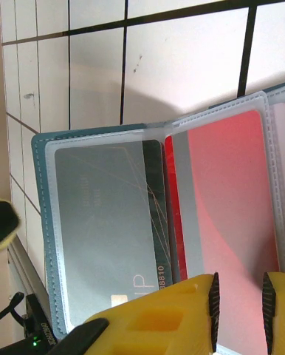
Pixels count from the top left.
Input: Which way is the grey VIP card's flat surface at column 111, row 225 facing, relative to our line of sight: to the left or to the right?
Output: to the left
